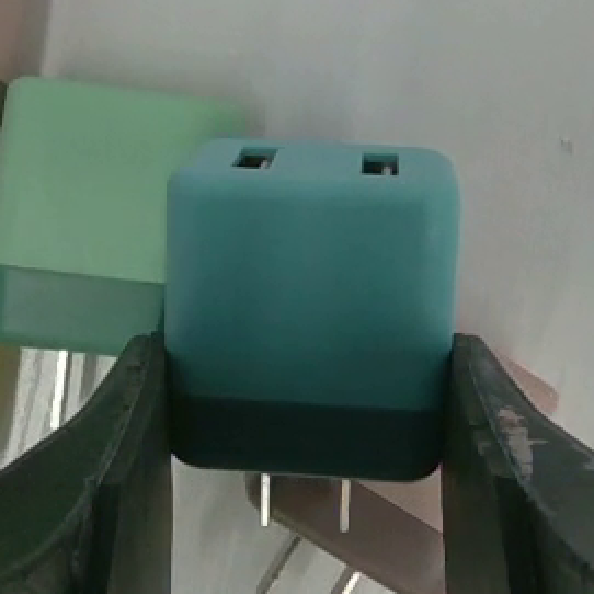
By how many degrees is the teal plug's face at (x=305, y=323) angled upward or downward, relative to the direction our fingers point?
Upward by 39°
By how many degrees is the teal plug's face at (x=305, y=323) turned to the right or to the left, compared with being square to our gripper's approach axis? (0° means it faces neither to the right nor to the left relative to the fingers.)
To the left by 2°
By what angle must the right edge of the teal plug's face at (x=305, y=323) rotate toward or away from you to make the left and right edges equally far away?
Turn it away from me by 3°
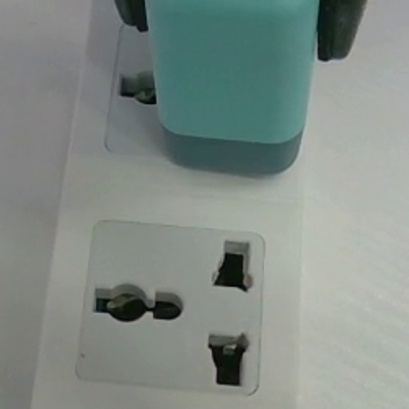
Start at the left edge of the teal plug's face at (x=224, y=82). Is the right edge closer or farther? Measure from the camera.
Closer
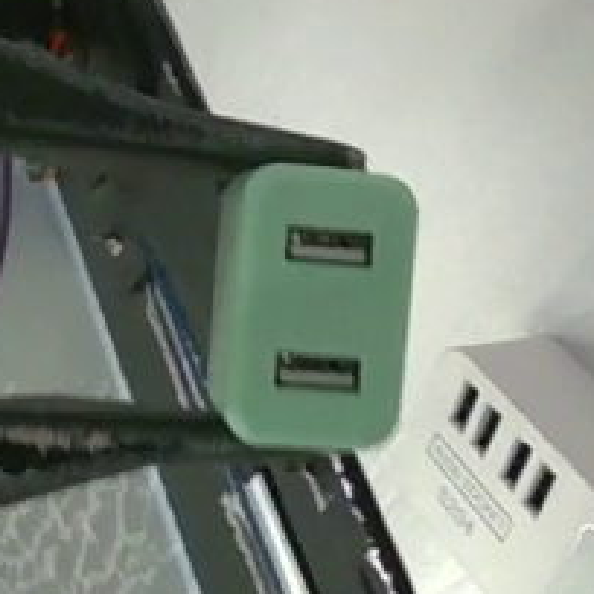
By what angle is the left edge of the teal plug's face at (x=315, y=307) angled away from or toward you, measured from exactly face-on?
Toward me by 2°
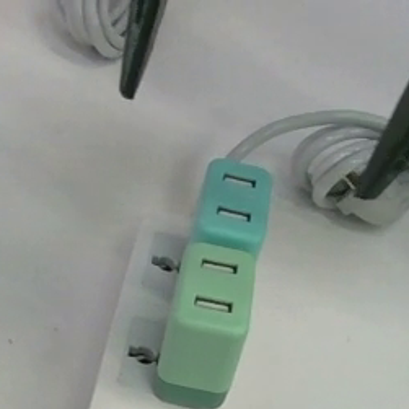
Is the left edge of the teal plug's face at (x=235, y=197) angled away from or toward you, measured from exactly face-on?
Toward me
